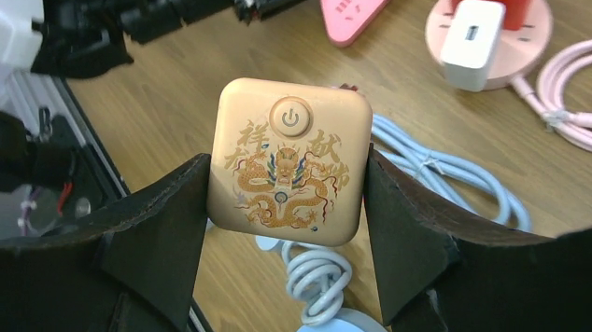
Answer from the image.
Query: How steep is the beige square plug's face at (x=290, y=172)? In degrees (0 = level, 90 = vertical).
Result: 27 deg
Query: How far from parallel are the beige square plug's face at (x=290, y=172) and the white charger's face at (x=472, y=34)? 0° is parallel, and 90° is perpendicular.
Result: 27 deg
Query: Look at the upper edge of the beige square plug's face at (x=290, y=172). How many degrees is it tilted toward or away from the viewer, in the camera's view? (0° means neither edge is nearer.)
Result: toward by 8 deg
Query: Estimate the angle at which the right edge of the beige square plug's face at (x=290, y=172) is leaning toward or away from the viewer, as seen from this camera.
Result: toward by 5 deg
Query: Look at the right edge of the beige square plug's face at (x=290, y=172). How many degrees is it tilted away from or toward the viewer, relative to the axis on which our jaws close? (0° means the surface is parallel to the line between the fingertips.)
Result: toward by 3 deg
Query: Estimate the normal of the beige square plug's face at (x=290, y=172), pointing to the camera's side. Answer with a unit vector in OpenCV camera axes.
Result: x=-0.07, y=0.12, z=-0.99
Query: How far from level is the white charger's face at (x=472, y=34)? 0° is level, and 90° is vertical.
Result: 1 deg
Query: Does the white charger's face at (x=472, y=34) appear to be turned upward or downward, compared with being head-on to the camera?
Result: up
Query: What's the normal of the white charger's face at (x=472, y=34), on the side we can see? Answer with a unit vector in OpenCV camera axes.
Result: x=-0.44, y=-0.14, z=-0.89
